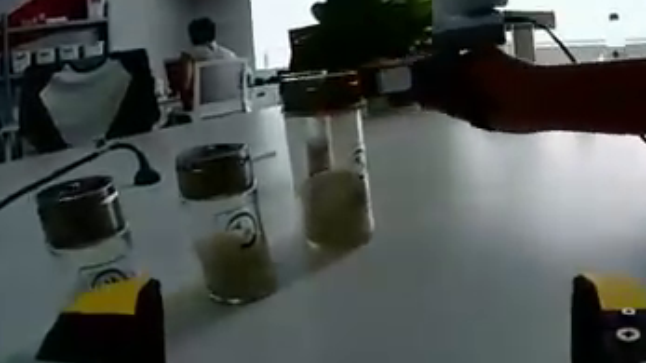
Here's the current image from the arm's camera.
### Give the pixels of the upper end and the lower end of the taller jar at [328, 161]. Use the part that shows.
[317, 72] and [340, 249]

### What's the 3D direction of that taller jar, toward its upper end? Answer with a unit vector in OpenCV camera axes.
(-0.13, -0.95, -0.29)

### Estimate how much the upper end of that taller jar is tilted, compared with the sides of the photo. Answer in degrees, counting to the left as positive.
7

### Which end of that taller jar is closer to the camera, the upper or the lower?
upper

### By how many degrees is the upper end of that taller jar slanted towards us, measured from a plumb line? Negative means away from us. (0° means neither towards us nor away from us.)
0

